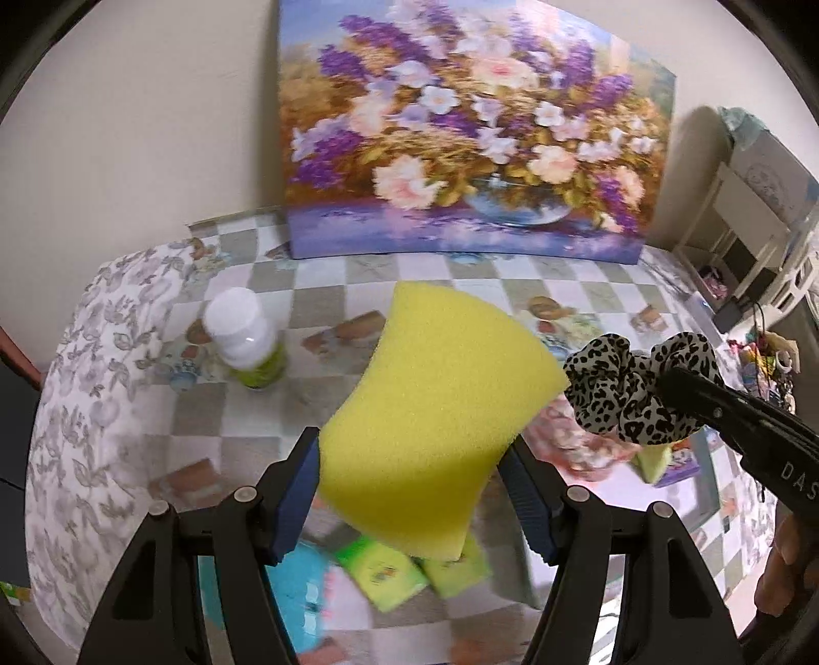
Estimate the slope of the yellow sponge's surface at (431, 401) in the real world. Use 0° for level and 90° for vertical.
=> 18°.
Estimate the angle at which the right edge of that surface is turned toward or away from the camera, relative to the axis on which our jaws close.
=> Toward by 3°.
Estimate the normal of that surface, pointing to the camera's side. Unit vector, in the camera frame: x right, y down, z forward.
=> [-0.03, -0.30, -0.95]
